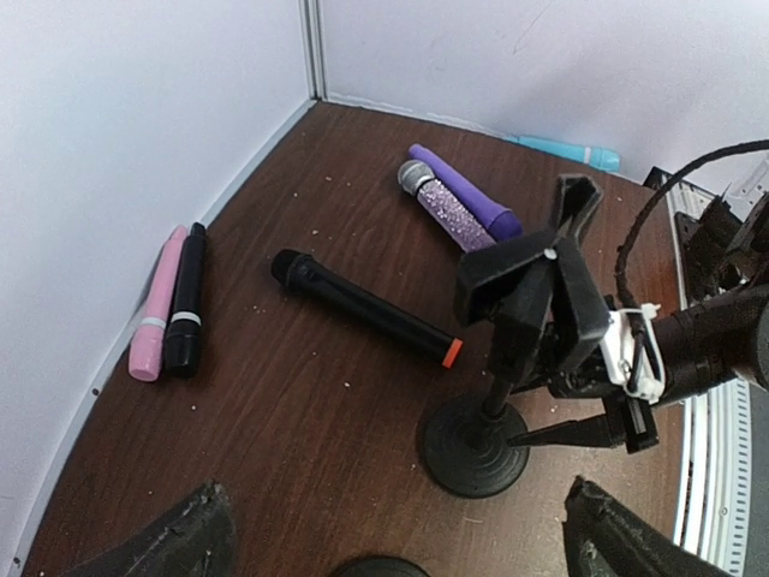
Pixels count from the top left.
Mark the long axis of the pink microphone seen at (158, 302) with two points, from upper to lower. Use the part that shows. (180, 225) and (141, 380)
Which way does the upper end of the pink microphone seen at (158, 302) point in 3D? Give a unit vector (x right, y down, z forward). [-0.12, -0.77, 0.62]
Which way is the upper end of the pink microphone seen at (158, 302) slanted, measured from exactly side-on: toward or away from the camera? Away.
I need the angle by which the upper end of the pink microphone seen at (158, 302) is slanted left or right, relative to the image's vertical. Right by 14°.
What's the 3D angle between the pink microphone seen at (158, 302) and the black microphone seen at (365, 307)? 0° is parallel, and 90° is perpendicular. 54°.
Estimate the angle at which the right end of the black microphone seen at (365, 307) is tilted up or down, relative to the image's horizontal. Down by 28°.
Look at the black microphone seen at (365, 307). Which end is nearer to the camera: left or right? Right.
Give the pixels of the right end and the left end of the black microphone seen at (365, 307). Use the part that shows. (457, 355) and (274, 258)
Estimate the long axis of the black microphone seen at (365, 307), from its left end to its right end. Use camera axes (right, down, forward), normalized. [0.87, 0.44, -0.21]
